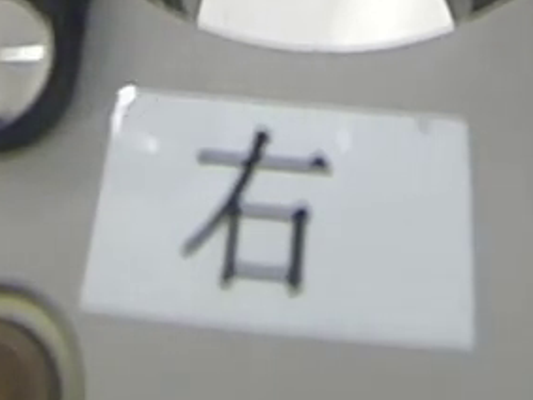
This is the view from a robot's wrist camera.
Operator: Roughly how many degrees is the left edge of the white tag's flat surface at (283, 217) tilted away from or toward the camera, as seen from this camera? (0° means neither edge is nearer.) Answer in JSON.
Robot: {"direction": "toward", "degrees": 1}
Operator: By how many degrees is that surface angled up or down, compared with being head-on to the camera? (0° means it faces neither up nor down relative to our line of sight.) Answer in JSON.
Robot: {"direction": "up", "degrees": 5}
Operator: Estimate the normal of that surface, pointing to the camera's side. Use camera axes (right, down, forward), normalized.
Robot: (0.00, -0.10, -1.00)
